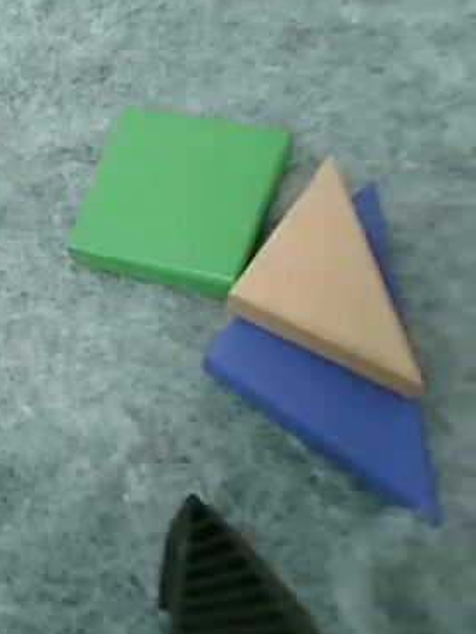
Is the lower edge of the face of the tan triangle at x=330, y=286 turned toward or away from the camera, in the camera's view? toward
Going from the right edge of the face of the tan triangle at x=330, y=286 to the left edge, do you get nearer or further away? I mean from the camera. nearer
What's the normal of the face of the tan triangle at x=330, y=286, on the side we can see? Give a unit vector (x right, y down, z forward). [0.07, -0.42, -0.91]
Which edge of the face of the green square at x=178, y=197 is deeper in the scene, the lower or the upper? upper
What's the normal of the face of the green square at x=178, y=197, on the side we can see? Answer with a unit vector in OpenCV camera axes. [0.07, -0.39, -0.92]
